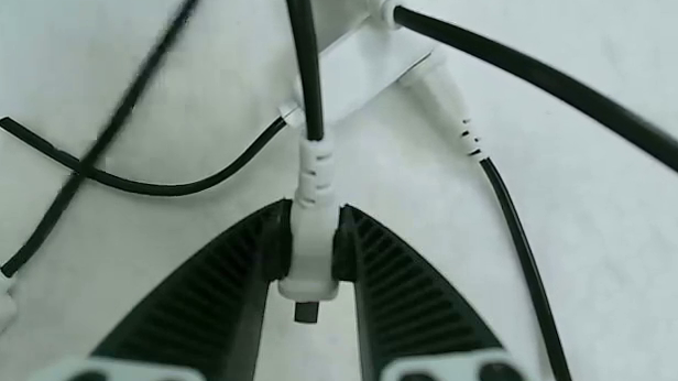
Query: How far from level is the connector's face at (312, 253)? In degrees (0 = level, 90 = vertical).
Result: 24°.
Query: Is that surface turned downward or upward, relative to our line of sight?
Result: Downward.
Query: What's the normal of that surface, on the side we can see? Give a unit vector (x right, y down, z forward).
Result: [0.02, 0.31, -0.95]
